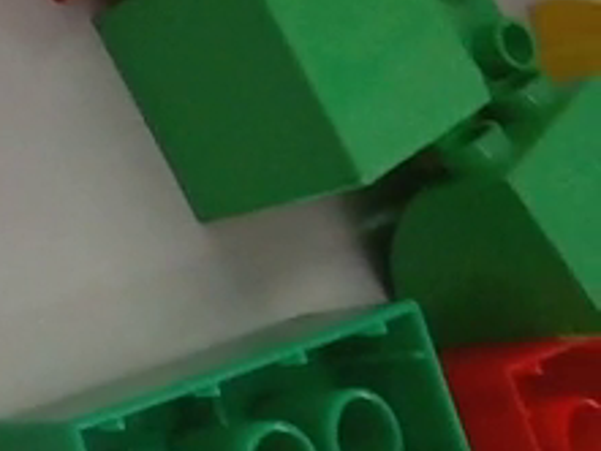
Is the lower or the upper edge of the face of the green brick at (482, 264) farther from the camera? The lower edge
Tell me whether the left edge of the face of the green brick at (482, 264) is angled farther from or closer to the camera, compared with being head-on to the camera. Farther from the camera
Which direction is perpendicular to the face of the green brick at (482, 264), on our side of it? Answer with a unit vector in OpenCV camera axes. (-0.47, 0.51, -0.72)
